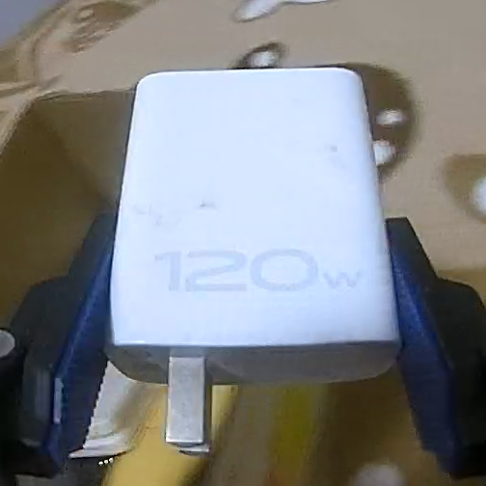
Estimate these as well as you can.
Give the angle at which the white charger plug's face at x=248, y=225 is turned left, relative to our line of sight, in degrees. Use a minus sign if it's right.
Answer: 0
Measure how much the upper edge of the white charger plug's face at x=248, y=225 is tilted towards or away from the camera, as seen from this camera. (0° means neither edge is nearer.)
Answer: away by 23 deg
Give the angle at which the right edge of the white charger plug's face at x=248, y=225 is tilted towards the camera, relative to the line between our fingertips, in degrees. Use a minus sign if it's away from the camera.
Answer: 1
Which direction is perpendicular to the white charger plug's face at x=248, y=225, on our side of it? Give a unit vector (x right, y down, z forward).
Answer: (-0.01, -0.36, -0.93)
